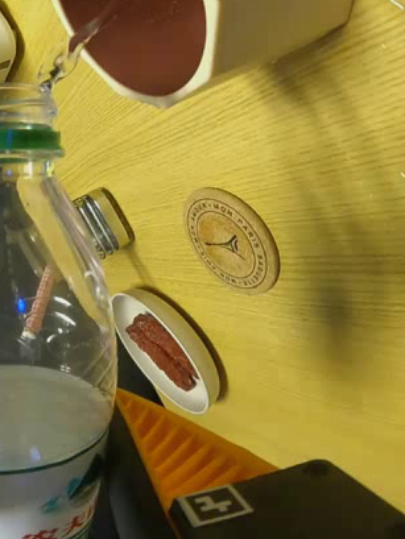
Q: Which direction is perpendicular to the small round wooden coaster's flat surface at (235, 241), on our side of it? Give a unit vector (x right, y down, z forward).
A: [-0.74, 0.49, -0.46]
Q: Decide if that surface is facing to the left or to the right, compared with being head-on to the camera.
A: to the left
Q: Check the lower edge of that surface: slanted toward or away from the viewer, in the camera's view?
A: away from the viewer
